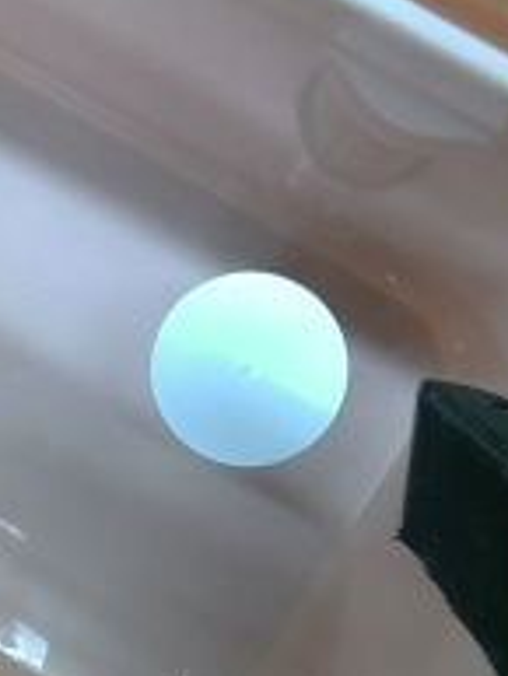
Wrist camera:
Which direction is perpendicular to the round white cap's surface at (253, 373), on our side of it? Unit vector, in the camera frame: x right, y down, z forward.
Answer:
[0.07, 0.01, -1.00]
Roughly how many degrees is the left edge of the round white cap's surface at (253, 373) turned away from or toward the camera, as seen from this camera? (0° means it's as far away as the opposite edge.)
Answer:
4° toward the camera.
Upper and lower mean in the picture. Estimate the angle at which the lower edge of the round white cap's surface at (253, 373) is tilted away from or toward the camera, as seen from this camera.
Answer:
3° away from the camera.
